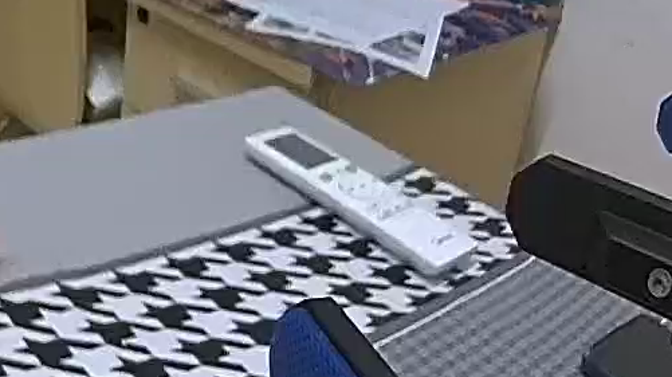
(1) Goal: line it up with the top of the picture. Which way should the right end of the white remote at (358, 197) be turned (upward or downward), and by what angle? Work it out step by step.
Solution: Ends: right (465, 264); left (249, 131)
Result: Turn it 31 degrees up.
